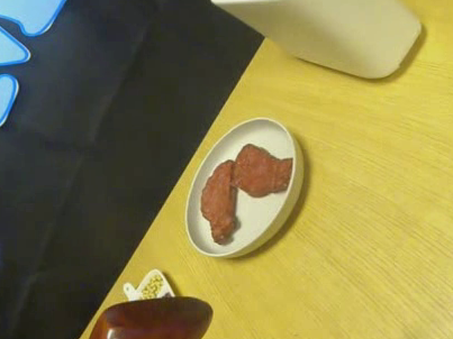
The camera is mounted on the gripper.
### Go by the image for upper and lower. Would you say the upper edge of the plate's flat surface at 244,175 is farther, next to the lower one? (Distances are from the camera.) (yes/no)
Yes.

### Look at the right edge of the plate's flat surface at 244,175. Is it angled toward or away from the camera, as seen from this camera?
Toward.

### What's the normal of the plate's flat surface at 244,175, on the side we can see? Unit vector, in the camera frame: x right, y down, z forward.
x=-0.74, y=-0.39, z=-0.55

